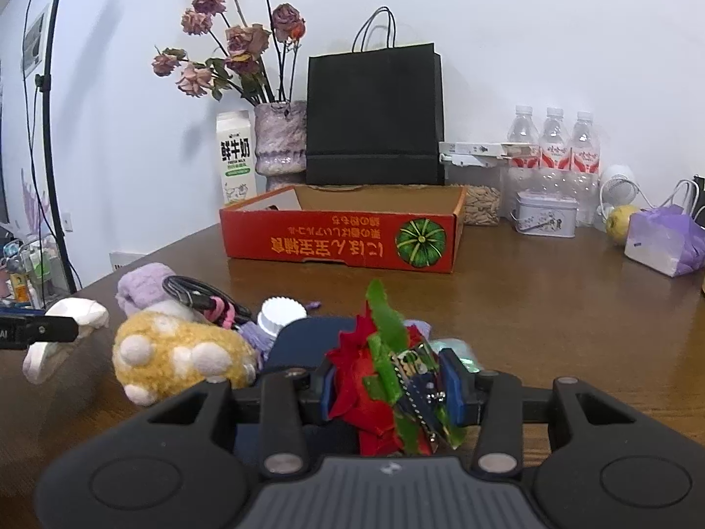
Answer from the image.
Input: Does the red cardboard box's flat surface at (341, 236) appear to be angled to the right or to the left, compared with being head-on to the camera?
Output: left
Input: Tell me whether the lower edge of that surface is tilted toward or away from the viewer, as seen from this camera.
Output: away
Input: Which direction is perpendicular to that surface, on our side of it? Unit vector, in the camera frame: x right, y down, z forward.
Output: x=-0.33, y=0.39, z=-0.86
